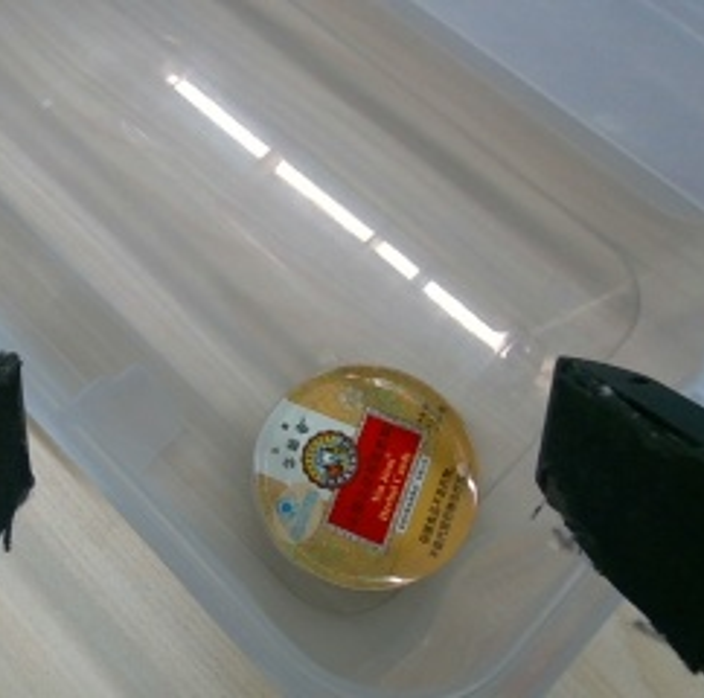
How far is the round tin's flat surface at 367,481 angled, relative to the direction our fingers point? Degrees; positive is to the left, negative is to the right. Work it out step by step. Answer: Normal (right, down, forward): [0.10, -0.29, -0.95]
Fingers: [-0.19, -0.31, 0.93]
Result: 6
